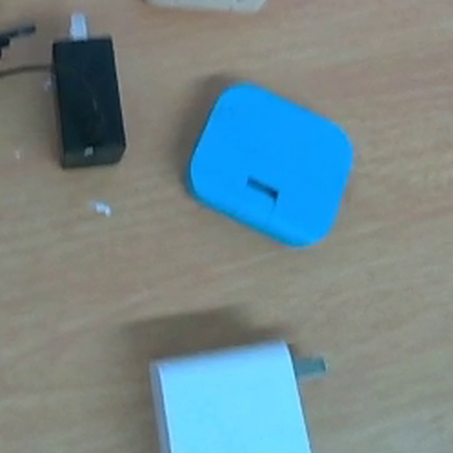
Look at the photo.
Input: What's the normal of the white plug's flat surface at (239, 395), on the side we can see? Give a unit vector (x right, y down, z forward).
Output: x=0.22, y=-0.17, z=-0.96
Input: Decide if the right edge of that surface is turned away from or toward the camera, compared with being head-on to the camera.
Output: away
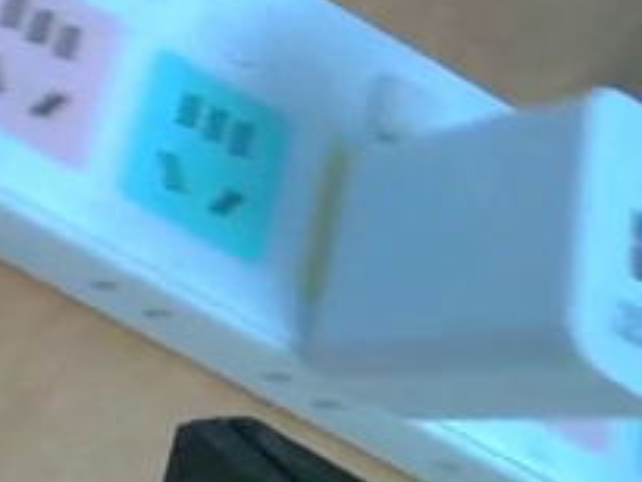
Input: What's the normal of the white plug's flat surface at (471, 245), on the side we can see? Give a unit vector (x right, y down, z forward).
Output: x=-0.68, y=-0.40, z=-0.61
